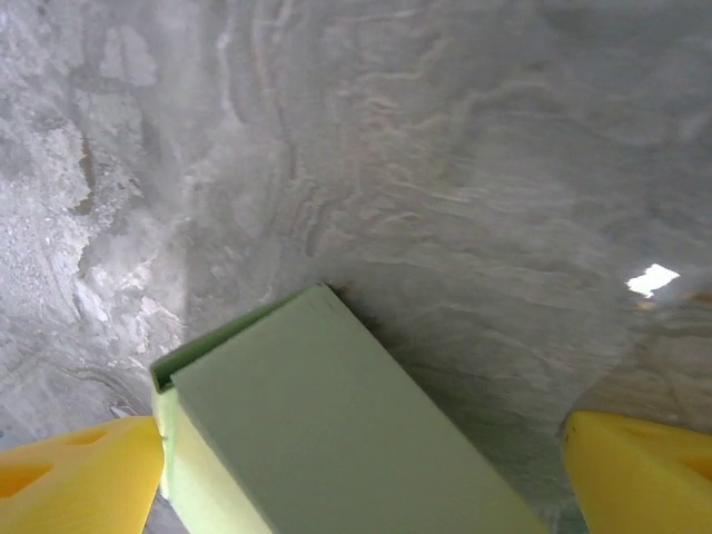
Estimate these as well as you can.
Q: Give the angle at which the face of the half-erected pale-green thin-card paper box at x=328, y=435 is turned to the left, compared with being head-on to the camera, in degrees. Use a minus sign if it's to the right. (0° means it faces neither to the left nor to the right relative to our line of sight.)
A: -12
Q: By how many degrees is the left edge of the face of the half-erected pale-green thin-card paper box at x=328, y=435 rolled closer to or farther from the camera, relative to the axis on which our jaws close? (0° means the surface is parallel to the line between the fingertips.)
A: closer to the camera by 16 degrees
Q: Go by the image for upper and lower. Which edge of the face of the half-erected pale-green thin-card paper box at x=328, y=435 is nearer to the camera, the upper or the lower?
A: the lower edge
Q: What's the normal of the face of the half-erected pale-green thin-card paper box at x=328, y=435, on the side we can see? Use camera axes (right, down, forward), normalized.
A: [0.25, -0.58, -0.78]
